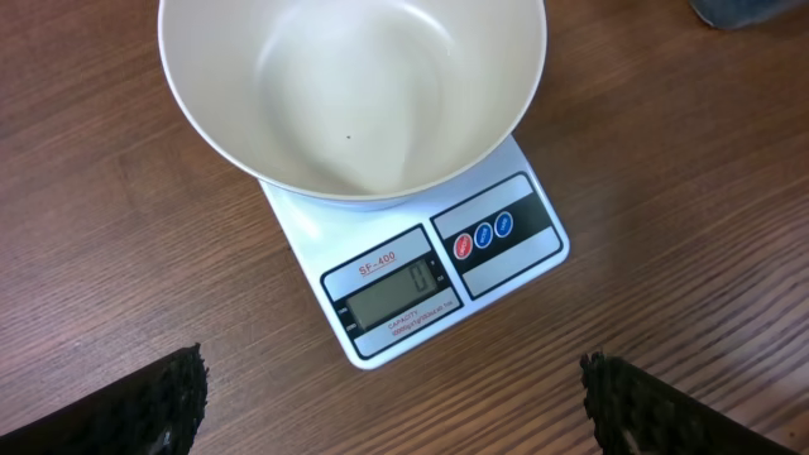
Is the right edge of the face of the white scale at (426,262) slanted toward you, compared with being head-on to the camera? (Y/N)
N
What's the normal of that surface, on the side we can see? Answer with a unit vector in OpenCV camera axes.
[0.11, -0.09, -0.99]
